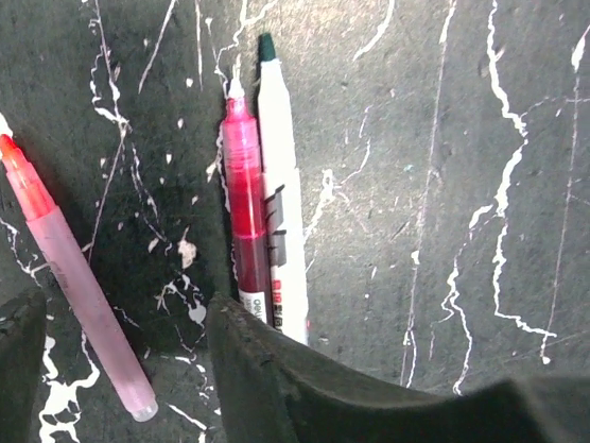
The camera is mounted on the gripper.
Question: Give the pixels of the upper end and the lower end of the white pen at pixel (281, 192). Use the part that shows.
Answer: (268, 32) and (293, 344)

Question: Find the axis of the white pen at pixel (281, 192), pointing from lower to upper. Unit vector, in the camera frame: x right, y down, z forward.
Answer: [-0.07, -0.95, -0.29]

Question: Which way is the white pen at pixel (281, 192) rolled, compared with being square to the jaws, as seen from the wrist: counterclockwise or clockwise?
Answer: Counterclockwise

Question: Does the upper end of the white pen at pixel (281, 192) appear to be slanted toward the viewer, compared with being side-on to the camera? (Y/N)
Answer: Y

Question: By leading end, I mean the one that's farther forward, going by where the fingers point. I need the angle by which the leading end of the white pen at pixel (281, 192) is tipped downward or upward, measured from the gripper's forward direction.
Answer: 57 deg upward

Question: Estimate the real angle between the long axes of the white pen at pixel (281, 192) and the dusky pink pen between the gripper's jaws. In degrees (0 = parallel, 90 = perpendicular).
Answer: 14 deg

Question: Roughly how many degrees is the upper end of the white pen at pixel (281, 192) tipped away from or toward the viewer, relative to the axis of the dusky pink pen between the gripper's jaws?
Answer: 4 deg away from the viewer

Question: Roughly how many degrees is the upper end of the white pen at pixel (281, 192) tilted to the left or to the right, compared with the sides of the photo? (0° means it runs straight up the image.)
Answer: 5 deg to the left

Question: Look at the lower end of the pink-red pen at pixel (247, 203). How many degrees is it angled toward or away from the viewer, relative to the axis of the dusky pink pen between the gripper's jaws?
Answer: 0 deg

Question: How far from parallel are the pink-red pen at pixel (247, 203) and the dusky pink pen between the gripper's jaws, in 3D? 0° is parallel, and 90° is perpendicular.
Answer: 14 deg

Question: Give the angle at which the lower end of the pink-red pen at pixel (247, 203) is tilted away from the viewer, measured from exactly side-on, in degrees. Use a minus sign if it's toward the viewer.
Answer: 18

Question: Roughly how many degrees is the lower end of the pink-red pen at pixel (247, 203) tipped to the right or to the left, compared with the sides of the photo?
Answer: 5 deg to the right

